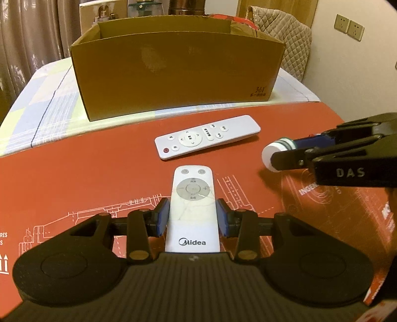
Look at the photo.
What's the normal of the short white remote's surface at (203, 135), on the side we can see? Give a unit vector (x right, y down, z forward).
(0.02, -0.60, -0.80)
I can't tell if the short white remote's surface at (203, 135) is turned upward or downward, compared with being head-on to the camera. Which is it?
Up
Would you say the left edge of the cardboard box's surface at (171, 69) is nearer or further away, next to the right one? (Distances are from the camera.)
Nearer
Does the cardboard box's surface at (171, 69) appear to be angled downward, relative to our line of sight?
Yes
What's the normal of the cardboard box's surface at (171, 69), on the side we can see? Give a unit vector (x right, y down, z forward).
(0.31, 0.78, -0.55)
